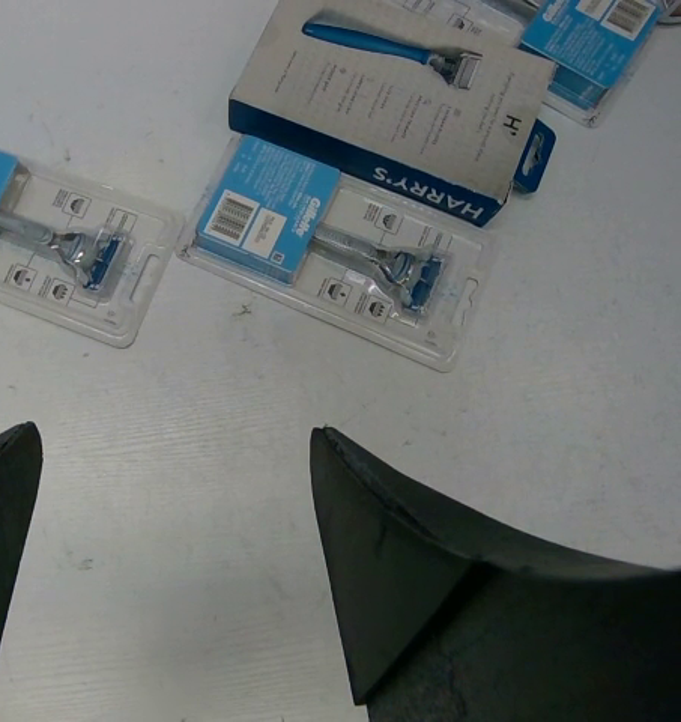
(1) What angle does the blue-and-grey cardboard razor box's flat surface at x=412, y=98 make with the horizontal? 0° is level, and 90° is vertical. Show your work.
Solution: Normal (right, down, forward): (0.19, -0.22, -0.96)
Up: (0.20, -0.23, -0.95)
Result: 1 degree.
